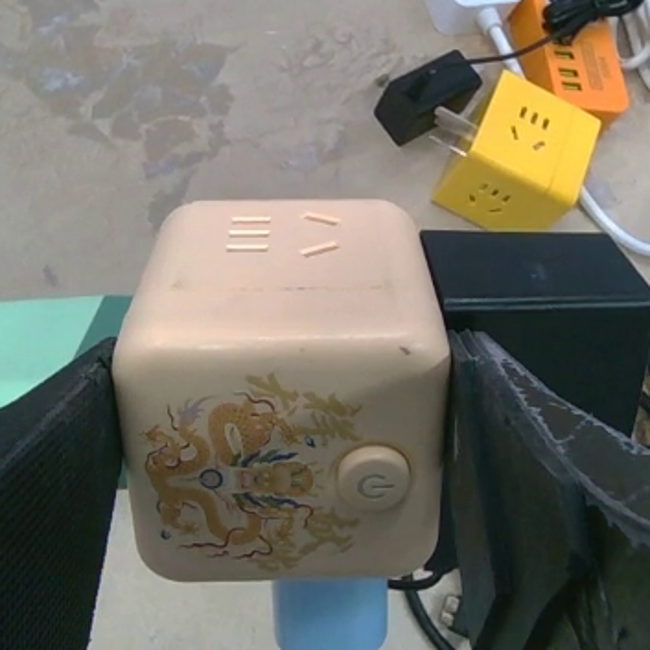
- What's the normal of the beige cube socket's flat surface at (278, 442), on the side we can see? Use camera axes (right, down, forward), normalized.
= (0.03, 0.49, -0.87)
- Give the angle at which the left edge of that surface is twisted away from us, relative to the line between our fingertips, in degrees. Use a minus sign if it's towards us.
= -2
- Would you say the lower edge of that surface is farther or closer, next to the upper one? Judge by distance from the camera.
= farther
